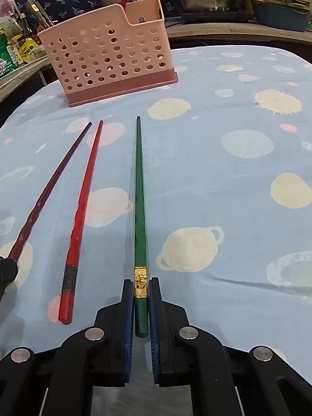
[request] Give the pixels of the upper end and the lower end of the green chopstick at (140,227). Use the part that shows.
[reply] (138,116) and (141,337)
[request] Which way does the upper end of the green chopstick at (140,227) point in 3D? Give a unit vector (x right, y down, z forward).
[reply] [-0.06, -0.69, 0.72]
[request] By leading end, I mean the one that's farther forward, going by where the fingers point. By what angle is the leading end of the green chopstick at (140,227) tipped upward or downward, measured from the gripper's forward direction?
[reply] 33° upward.
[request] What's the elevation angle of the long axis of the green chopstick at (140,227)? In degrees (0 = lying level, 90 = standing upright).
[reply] 5°.
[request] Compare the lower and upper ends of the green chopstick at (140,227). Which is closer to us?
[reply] The lower end.
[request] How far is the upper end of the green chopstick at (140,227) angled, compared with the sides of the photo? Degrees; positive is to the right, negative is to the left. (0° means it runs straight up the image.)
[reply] -1
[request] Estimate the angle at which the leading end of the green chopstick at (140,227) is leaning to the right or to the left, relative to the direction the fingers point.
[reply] 1° to the left.
